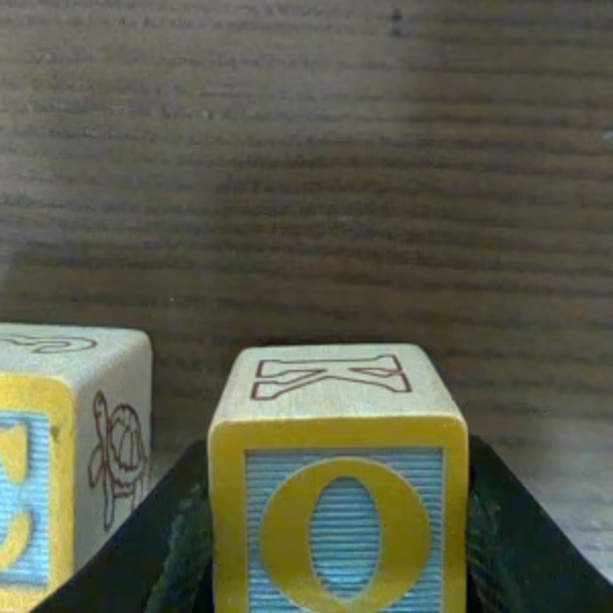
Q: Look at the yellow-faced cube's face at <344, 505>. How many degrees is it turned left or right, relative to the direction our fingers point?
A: 2 degrees right.
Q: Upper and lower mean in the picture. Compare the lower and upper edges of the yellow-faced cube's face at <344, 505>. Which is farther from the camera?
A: The lower edge.
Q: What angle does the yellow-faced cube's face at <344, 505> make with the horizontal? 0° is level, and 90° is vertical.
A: 5 degrees.
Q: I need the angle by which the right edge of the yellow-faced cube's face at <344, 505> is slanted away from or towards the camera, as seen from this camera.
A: 4 degrees away from the camera.
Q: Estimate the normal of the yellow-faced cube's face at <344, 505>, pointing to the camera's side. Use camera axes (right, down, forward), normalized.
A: x=0.01, y=0.19, z=-0.98
